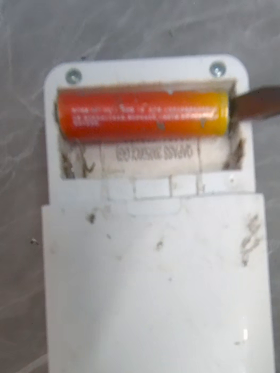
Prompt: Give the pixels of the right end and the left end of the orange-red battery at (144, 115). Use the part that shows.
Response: (229, 116) and (56, 115)

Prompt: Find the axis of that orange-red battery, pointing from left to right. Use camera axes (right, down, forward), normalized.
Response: x=1.00, y=-0.01, z=-0.07

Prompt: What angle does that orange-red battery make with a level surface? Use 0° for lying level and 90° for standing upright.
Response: 18°

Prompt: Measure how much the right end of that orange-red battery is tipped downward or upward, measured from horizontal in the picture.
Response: 1° down

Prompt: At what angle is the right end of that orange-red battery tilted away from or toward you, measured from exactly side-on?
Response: 3° toward

